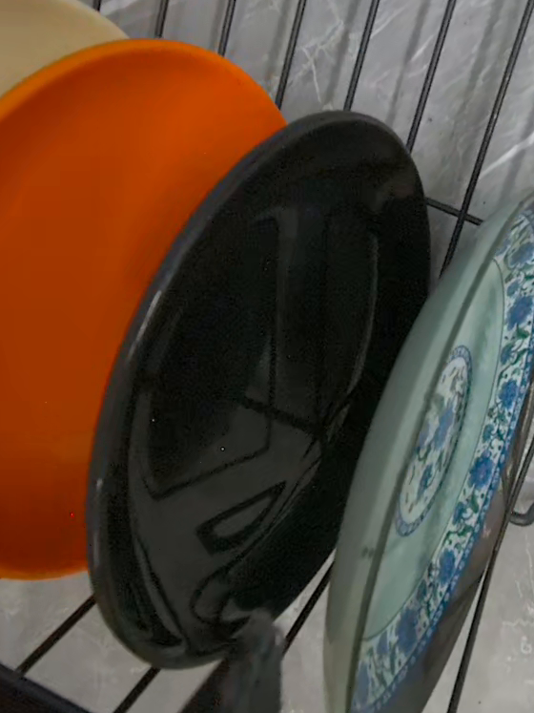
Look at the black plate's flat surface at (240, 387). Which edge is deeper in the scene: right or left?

Right

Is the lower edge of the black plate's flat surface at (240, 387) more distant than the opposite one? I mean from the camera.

Yes

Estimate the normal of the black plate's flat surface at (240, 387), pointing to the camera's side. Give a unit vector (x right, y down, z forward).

[0.79, 0.31, -0.53]

